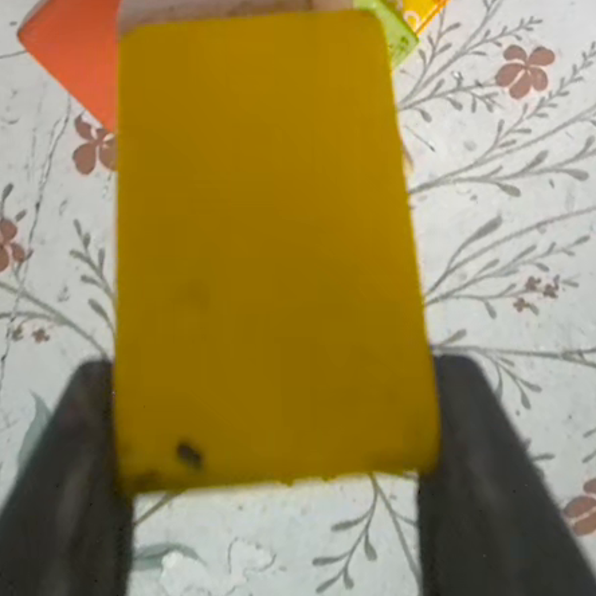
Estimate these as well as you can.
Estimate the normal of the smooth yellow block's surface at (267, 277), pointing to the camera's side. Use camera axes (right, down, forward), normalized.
[-0.01, -0.14, -0.99]

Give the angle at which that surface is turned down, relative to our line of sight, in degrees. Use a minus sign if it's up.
-9

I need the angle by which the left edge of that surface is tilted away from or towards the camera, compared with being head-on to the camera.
2° away.

